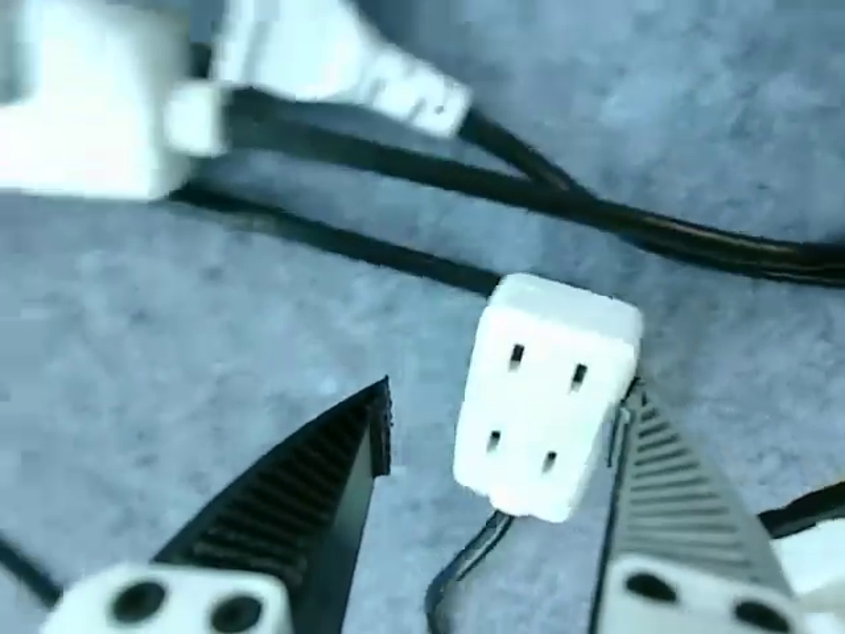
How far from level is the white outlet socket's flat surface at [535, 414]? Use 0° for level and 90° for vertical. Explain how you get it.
Normal (right, down, forward): [-0.20, 0.48, -0.86]
Up: [0.03, 0.49, -0.87]
Result: 13°.
